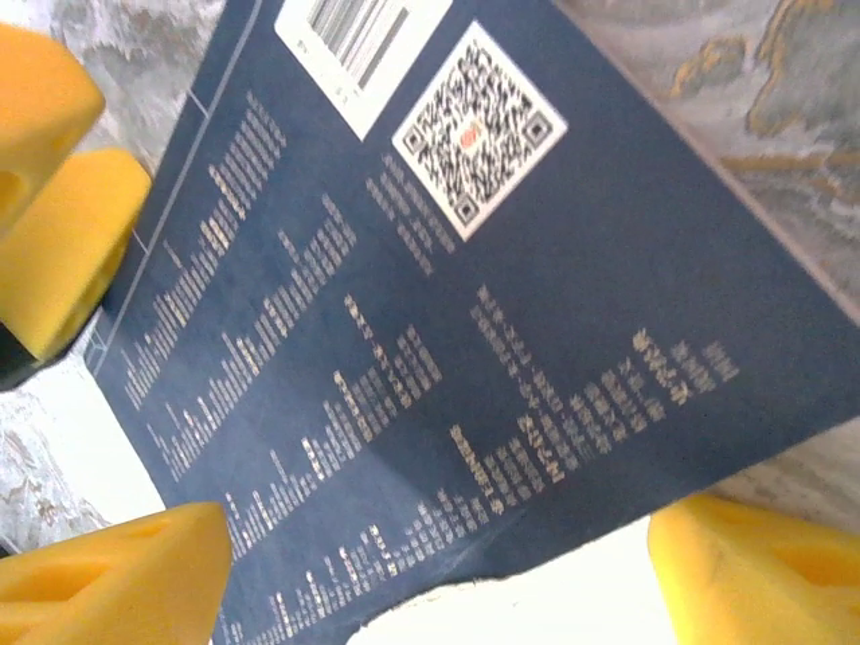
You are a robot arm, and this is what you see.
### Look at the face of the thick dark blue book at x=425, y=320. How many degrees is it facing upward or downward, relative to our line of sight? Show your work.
Normal (right, down, forward): [-0.56, 0.19, -0.81]
Result: Down by 13 degrees

